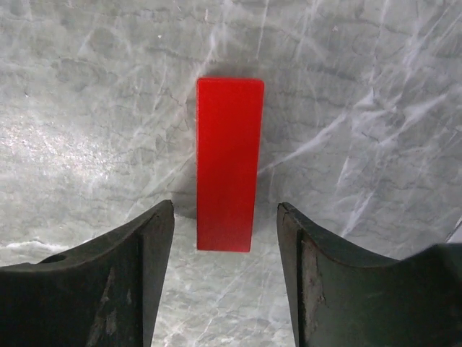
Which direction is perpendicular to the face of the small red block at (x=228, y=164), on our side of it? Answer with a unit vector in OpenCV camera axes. (-0.02, 0.39, -0.92)
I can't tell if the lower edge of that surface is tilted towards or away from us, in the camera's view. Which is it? Away.
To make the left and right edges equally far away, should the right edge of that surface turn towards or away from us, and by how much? Turn it 2 degrees away from us.
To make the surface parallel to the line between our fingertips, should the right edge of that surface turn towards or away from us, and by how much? 0 degrees.
